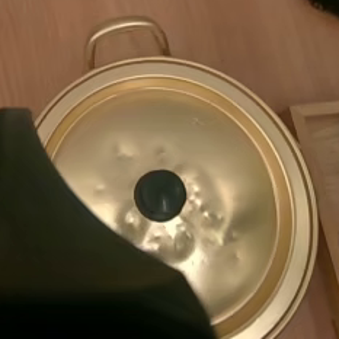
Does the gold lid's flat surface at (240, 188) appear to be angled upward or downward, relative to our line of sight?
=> Up.
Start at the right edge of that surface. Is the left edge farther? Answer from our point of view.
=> Nope.
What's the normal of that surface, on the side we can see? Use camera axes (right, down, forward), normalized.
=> (0.14, -0.20, -0.97)
